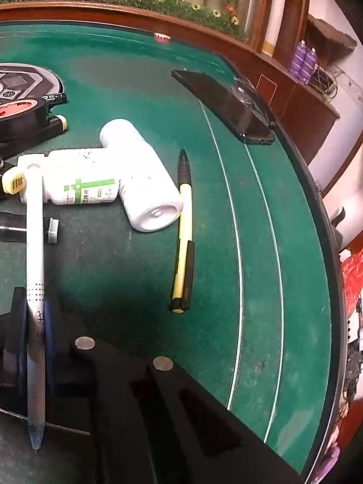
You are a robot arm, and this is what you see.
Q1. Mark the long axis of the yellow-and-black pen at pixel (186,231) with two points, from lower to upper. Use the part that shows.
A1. (180,314) and (182,149)

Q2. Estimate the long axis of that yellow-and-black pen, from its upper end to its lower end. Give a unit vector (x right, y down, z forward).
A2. x=-0.03, y=0.83, z=-0.55

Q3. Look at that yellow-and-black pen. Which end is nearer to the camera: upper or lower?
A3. lower

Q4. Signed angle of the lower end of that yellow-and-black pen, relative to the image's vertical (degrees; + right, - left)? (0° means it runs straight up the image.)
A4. -1

